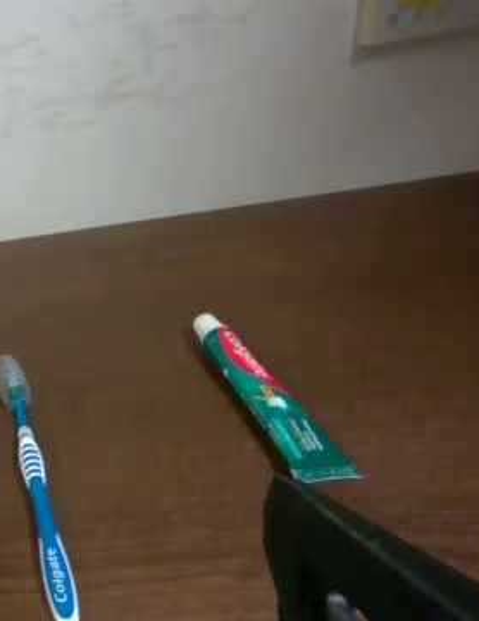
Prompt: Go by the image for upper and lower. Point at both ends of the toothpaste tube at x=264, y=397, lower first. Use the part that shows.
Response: x=339, y=487 and x=198, y=317

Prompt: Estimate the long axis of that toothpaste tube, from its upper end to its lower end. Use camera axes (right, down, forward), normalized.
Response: [0.47, 0.54, -0.70]

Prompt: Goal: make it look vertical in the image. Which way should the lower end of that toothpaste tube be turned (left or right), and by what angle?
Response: turn it 40° left

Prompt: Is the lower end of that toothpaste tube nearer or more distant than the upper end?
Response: nearer

